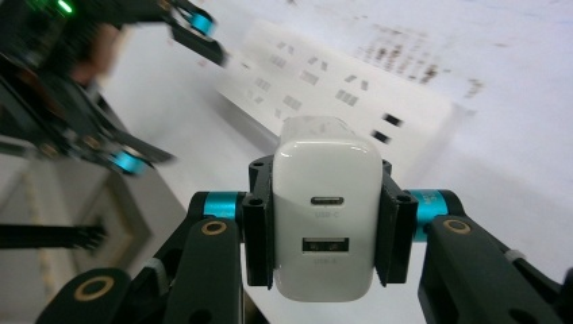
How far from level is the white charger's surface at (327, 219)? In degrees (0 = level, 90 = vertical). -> 42 degrees
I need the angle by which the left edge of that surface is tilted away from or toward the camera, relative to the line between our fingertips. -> 1 degree away
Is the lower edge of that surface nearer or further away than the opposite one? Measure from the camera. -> Further away
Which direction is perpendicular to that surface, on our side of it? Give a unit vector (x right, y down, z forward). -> x=-0.01, y=0.26, z=-0.97
